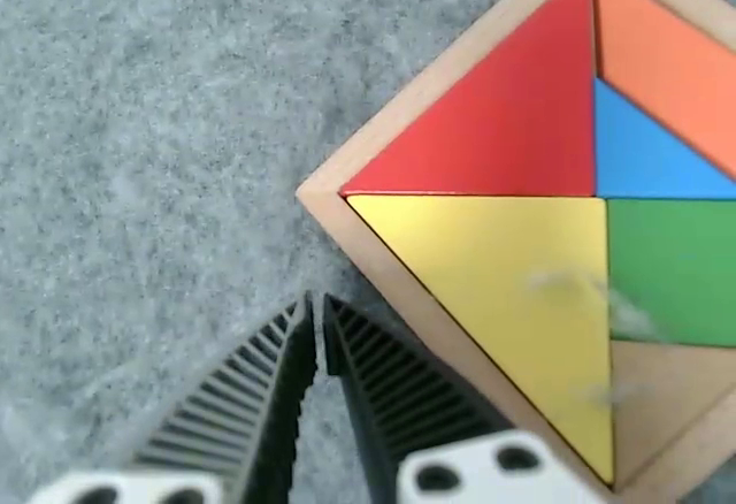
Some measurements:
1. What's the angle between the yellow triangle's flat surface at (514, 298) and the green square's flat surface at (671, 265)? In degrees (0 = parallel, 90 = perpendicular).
1 degree
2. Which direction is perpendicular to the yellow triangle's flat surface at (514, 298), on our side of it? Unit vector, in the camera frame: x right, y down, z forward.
x=-0.23, y=-0.13, z=-0.97
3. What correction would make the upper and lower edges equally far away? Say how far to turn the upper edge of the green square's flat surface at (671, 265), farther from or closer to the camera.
Turn it 7 degrees closer to the camera
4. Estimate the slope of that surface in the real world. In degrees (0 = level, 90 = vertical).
1 degree
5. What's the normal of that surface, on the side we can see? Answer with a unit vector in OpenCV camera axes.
x=-0.21, y=-0.14, z=-0.97
